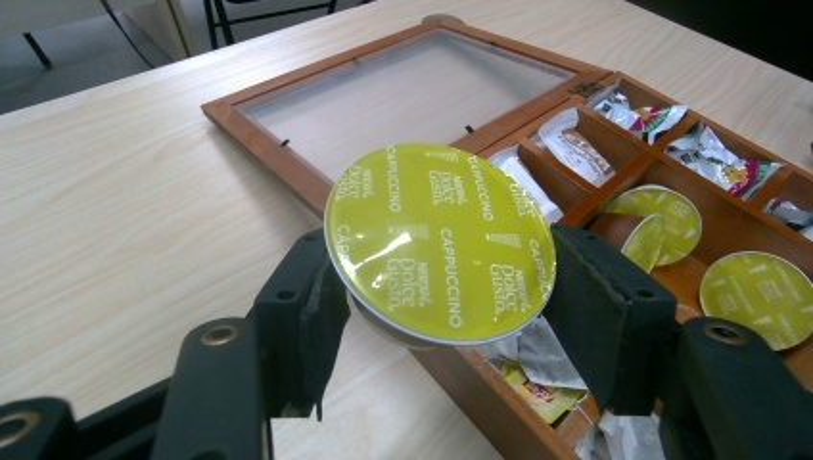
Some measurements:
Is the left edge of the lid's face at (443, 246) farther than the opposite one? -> No.
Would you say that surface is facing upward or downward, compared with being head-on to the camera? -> Upward.
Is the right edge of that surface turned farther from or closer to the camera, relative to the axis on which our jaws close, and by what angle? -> 8° farther from the camera.
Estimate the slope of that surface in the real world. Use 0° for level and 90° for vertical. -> 6°.
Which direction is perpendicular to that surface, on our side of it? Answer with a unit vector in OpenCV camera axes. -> [0.14, -0.54, -0.83]
